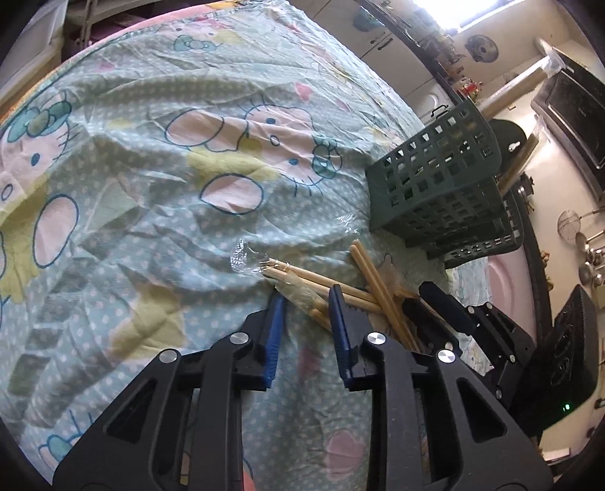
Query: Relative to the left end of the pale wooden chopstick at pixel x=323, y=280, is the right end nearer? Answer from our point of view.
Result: No.
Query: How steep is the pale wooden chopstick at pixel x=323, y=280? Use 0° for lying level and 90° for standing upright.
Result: 2°.
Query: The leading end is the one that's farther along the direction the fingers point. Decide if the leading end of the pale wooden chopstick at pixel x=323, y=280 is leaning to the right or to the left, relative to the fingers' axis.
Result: Right.
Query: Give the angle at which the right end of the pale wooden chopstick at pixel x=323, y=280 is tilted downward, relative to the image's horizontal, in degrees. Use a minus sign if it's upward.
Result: 20
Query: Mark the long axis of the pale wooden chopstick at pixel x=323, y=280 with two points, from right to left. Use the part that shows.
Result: x=379, y=300 and x=268, y=260
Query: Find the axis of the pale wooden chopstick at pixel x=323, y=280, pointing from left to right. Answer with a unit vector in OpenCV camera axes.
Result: (0.82, 0.36, 0.44)
